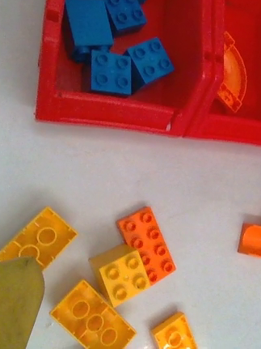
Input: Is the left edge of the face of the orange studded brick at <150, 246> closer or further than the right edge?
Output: closer
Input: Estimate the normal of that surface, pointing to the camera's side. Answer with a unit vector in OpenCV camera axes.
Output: x=0.31, y=-0.06, z=-0.95
